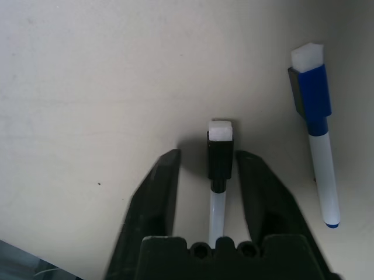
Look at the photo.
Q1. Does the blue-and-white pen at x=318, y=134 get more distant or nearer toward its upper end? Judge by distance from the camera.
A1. nearer

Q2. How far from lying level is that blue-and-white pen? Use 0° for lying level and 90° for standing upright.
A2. 3 degrees

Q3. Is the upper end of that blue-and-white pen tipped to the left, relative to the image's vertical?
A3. yes

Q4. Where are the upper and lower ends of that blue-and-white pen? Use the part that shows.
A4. x=303, y=45 and x=334, y=227

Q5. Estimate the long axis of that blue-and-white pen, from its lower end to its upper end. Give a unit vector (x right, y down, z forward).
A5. [-0.41, -0.78, -0.48]

